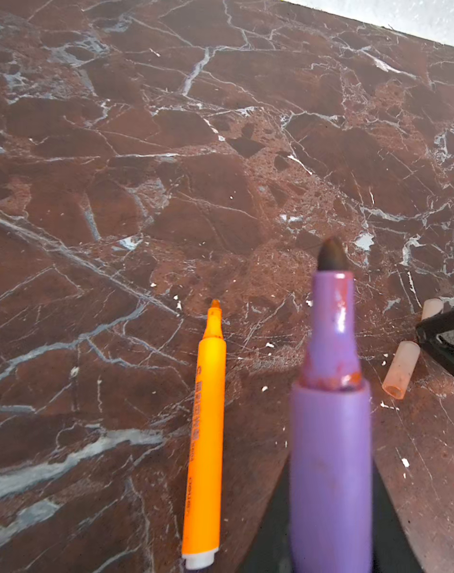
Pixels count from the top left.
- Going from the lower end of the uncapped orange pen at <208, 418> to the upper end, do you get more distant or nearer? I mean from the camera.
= More distant
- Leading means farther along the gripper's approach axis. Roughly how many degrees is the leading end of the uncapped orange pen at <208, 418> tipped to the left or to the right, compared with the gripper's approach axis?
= Left by 7 degrees
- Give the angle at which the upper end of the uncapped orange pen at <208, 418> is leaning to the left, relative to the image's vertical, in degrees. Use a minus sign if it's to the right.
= -3
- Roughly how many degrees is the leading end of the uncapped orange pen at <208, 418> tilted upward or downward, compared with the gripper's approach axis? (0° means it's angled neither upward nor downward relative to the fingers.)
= Up by 36 degrees
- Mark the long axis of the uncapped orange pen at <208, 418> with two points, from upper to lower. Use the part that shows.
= <214, 300> and <199, 569>
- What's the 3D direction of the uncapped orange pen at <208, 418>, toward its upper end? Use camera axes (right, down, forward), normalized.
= x=0.04, y=-0.88, z=0.47
